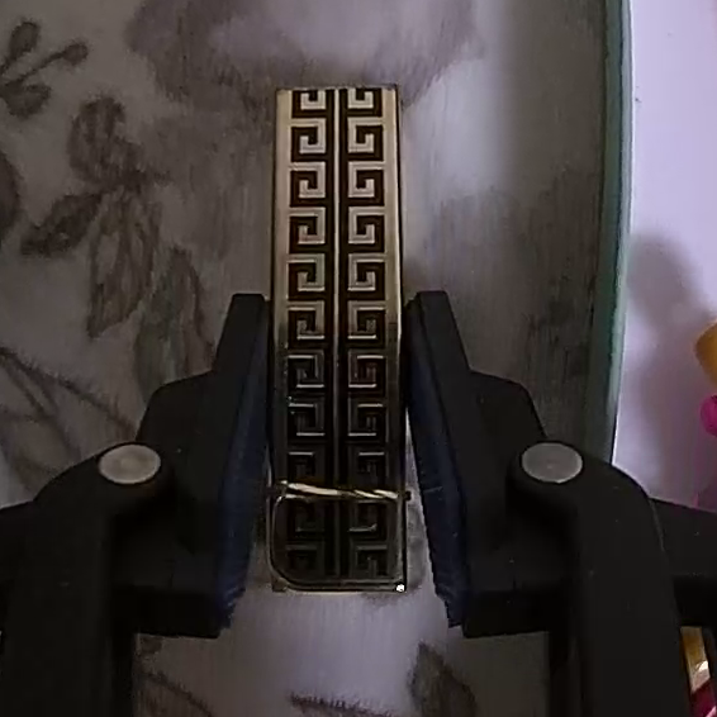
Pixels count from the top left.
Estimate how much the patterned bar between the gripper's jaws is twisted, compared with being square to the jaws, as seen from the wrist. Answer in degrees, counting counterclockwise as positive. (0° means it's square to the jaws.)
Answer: 1
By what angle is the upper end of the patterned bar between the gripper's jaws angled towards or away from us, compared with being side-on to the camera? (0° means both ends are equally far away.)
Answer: 4° away
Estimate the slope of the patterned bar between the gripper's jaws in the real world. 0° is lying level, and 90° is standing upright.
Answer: 1°
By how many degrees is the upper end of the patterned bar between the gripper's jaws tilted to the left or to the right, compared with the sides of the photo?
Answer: 1° left
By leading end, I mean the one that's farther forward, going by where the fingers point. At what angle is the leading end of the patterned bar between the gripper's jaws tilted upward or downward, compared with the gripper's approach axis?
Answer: 55° up
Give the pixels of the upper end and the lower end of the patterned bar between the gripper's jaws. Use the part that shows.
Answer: (332,88) and (340,590)
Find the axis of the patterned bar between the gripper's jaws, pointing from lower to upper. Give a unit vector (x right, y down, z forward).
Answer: x=-0.02, y=-1.00, z=0.04
